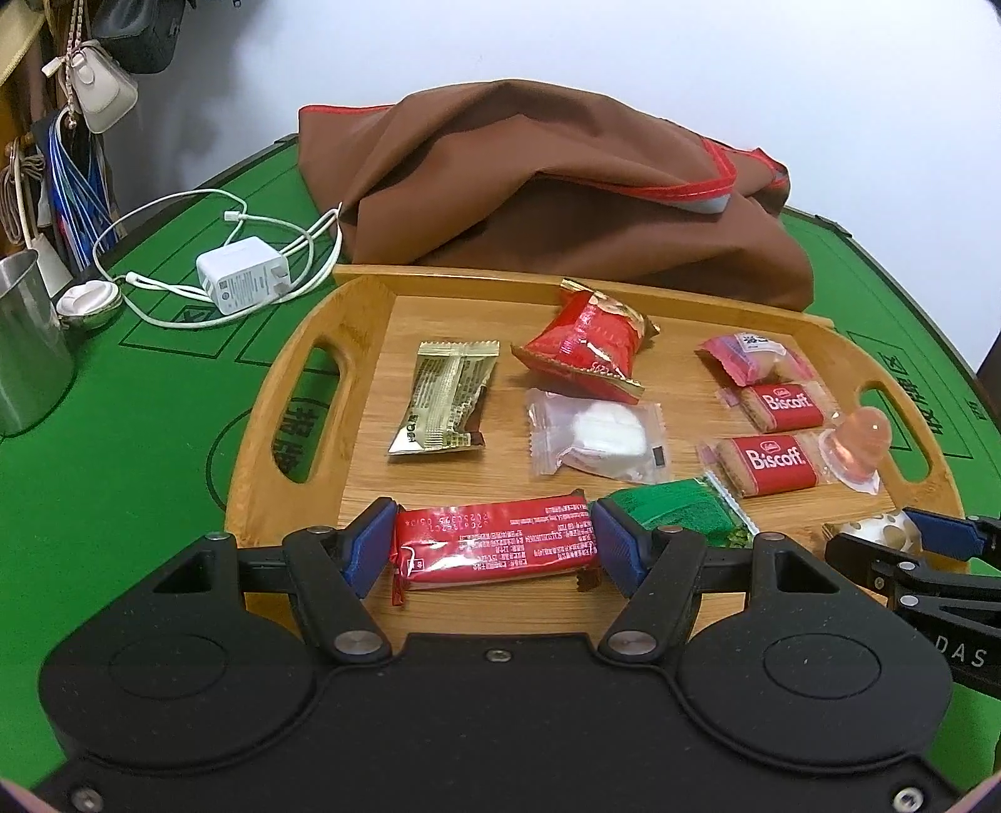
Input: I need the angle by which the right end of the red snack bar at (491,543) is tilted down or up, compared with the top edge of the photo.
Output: 7 degrees up
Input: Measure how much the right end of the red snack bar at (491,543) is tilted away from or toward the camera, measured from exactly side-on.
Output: 7 degrees away
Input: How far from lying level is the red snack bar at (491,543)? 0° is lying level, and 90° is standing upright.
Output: 2 degrees
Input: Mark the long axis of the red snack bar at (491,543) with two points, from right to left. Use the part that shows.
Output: (593,528) and (388,554)
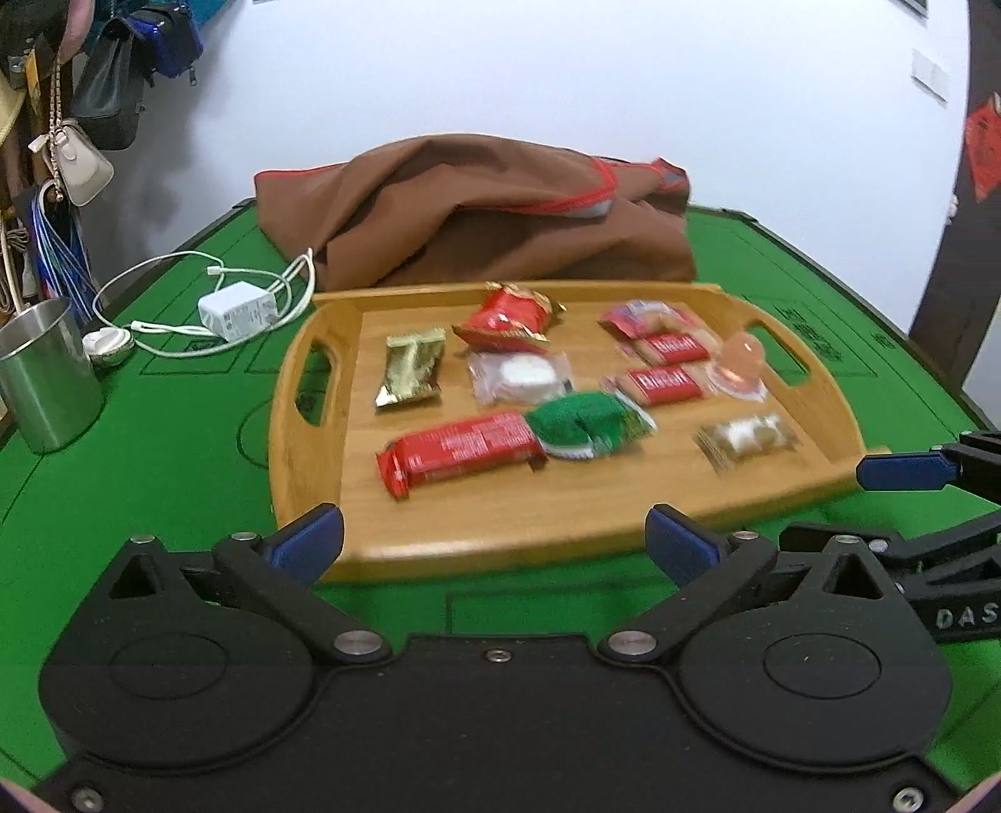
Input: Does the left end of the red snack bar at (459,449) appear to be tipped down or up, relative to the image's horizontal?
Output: Down
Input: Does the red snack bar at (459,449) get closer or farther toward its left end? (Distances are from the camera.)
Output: Closer
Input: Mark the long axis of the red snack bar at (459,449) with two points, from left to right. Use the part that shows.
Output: (379,470) and (538,428)
